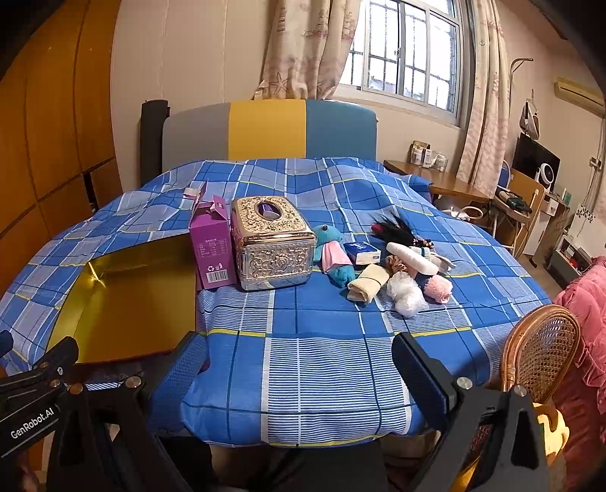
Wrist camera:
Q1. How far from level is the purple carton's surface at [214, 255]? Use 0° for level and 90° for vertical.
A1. 87°

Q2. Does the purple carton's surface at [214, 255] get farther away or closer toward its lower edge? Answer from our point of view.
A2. farther away

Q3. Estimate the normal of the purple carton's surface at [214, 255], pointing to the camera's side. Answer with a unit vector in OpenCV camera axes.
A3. x=0.37, y=0.47, z=-0.80

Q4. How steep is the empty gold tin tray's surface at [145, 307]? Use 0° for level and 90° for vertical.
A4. 0°

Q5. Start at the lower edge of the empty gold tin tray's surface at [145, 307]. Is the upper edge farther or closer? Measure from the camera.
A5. farther

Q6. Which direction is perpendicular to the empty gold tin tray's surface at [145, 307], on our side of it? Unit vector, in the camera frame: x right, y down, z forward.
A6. x=0.03, y=-0.84, z=-0.54

